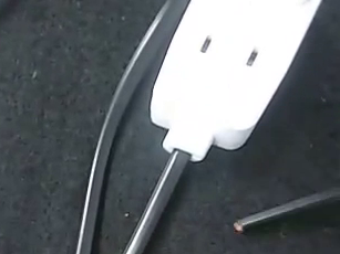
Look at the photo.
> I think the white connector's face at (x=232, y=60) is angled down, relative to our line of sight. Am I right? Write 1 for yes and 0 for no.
0
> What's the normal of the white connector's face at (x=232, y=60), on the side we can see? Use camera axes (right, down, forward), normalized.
x=0.06, y=-0.24, z=-0.97
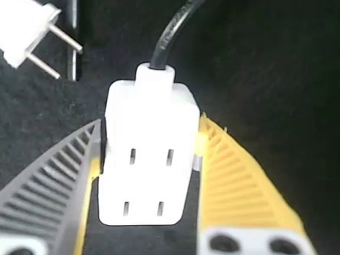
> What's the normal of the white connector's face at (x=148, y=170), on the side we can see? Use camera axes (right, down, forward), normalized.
x=0.13, y=0.48, z=-0.87
